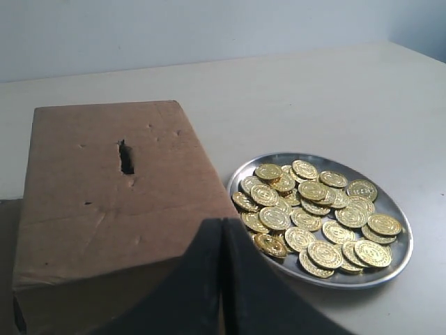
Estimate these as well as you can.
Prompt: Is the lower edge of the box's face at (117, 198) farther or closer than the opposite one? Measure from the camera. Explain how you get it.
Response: Normal (right, down, forward): (0.11, -0.78, -0.61)
Result: closer

